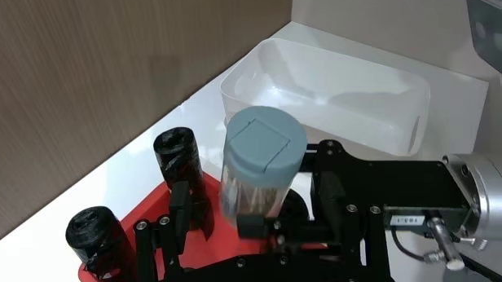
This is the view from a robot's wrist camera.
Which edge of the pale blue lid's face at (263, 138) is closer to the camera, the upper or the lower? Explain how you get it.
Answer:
Normal (right, down, forward): x=0.07, y=-0.66, z=-0.75
Result: lower
